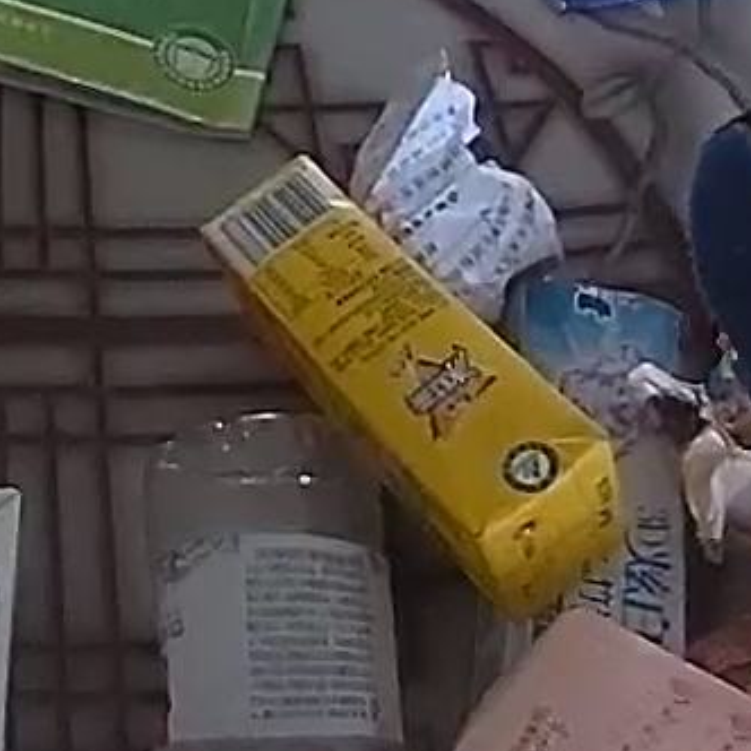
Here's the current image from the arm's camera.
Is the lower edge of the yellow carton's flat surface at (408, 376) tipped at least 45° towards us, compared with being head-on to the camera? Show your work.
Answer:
Normal (right, down, forward): [-0.27, -0.51, -0.81]
Result: No.
